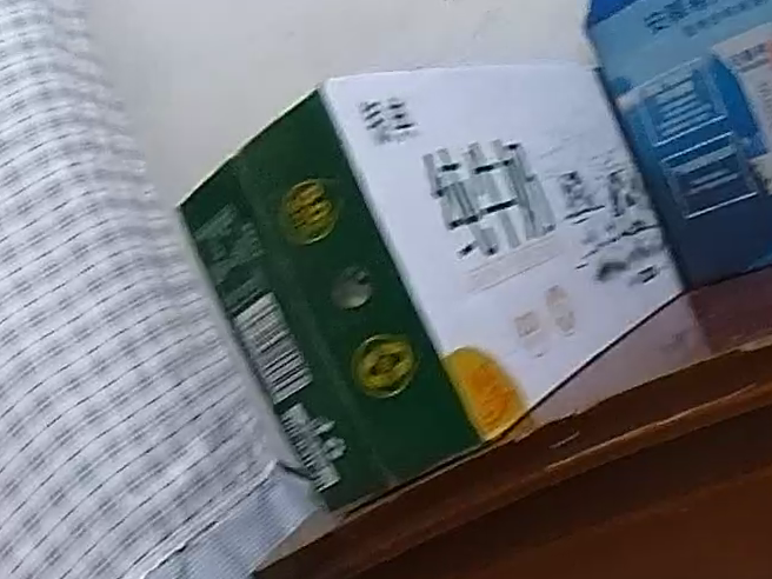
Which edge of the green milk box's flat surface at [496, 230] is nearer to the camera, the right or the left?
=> Left
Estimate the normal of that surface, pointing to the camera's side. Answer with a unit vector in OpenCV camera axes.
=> [0.70, -0.39, -0.60]
